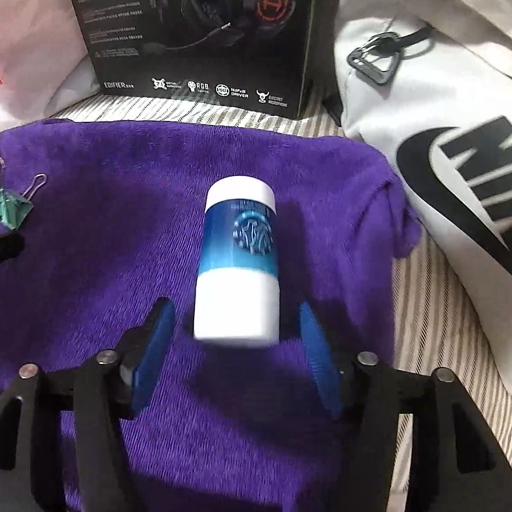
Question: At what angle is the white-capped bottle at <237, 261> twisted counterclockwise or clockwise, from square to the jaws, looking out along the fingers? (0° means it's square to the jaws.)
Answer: clockwise by 6 degrees

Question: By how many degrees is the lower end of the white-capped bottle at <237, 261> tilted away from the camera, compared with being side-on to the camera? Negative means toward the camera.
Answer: -26

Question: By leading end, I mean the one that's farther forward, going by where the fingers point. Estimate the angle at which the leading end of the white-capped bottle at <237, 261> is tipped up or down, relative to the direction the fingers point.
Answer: up by 46 degrees

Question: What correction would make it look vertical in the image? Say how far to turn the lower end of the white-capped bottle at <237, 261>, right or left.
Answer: turn it right by 5 degrees

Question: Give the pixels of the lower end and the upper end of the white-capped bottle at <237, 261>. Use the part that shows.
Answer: <230, 346> and <245, 176>

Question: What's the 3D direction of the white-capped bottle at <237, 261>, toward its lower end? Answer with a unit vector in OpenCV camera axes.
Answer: (-0.05, 0.91, -0.41)

